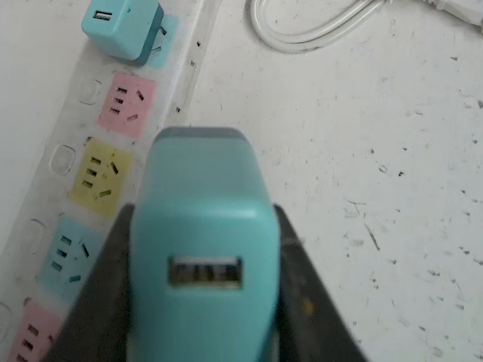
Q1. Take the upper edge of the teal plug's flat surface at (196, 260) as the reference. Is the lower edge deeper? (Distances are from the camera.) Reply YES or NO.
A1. YES

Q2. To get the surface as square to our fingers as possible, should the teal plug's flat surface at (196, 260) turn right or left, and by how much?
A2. Turn it 2° right

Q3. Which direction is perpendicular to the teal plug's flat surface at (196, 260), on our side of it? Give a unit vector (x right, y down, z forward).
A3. (0.07, 0.37, -0.93)

